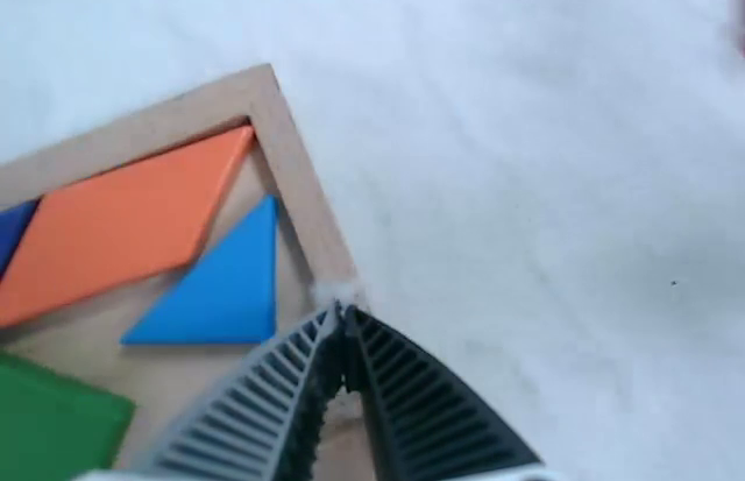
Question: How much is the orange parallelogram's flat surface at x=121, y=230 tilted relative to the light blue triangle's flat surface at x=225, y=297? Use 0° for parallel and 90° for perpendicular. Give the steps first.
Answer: Normal (right, down, forward): (0.02, -0.06, -1.00)
Other normal: (-0.02, -0.03, -1.00)
Result: 3°

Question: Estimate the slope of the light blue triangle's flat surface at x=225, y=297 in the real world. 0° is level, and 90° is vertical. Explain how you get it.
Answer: Normal (right, down, forward): (-0.02, -0.03, -1.00)
Up: (0.06, 0.02, -1.00)
Result: 6°

